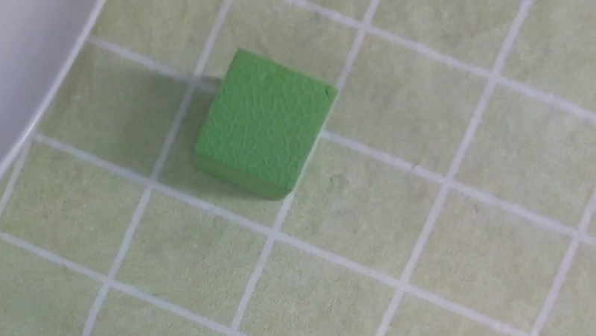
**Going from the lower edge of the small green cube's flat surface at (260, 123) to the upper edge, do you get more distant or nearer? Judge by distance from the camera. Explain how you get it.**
Normal (right, down, forward): [0.16, -0.17, -0.97]
Result: More distant.

